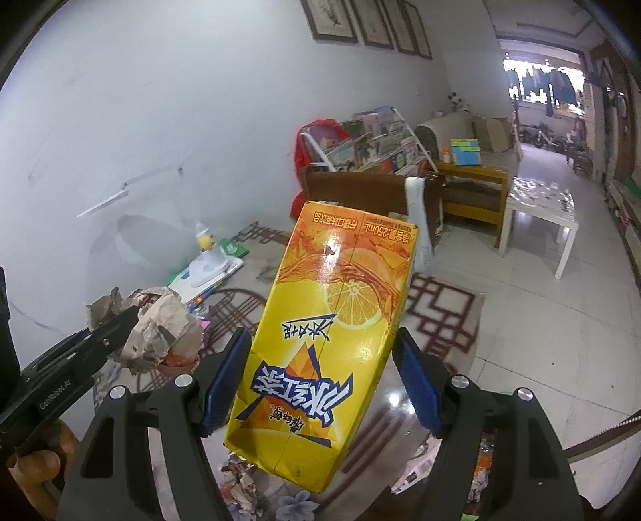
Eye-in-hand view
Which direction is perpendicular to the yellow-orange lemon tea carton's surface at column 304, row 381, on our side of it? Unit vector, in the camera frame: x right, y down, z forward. [-0.20, -0.35, -0.91]
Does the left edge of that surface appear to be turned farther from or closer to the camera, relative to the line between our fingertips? farther
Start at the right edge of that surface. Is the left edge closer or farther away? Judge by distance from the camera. farther away
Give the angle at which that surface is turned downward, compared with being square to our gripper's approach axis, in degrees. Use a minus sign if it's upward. -34
